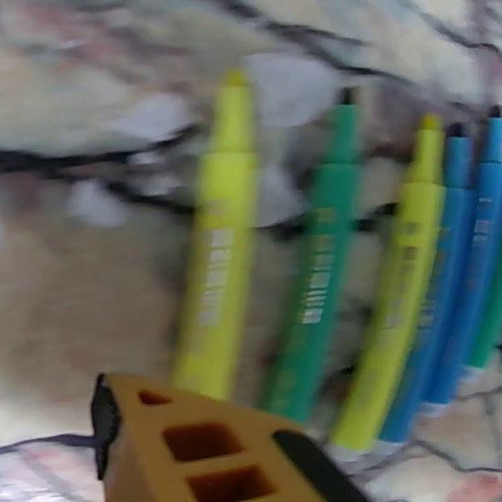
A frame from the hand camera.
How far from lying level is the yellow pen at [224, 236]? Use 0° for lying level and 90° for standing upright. 2°
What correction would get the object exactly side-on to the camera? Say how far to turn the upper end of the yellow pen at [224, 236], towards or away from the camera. turn it 1° towards the camera
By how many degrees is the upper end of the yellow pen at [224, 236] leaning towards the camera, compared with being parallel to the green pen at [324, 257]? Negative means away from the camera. 1
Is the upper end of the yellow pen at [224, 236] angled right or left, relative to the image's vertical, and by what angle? 6° right
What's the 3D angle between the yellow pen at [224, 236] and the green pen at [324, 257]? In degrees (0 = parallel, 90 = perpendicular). 6°
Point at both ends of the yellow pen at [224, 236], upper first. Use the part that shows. [233, 70] and [200, 398]
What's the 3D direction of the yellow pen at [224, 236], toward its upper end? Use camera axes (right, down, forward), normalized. [0.07, -1.00, 0.00]
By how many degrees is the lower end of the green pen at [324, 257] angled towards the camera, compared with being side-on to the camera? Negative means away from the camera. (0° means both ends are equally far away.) 1
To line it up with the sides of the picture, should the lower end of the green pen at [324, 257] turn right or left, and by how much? turn it 11° right
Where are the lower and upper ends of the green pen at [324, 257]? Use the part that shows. [282, 420] and [345, 89]
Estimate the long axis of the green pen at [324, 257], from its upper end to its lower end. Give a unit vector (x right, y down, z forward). [-0.17, 0.99, -0.01]
